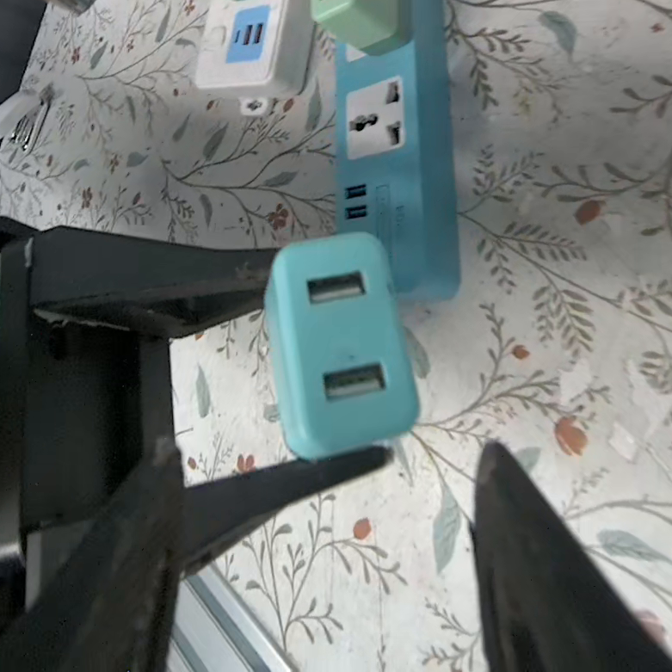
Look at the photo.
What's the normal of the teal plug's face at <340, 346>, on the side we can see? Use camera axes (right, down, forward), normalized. x=0.14, y=-0.16, z=-0.98
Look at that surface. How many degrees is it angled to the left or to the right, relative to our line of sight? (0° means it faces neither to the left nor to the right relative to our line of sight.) 9° right.
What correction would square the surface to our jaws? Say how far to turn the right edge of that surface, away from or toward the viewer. Turn it 7° toward the viewer.
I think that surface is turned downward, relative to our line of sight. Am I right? No.
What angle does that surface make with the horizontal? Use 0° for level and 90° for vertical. 48°.
